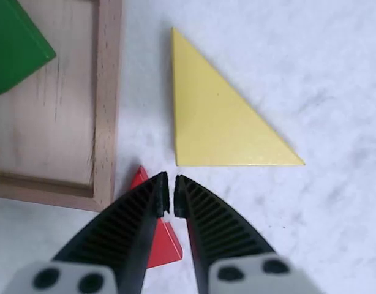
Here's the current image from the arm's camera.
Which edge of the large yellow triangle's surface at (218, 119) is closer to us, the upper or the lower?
the upper edge
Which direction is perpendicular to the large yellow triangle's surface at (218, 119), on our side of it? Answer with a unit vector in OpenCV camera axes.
[0.00, 0.35, -0.94]
